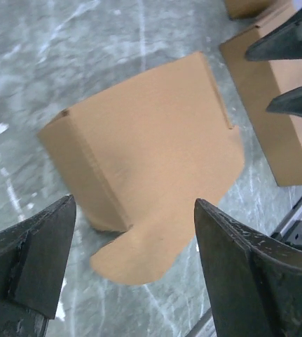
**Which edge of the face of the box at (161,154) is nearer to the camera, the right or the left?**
Left

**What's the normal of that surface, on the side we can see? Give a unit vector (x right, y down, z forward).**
(0.68, -0.12, -0.72)

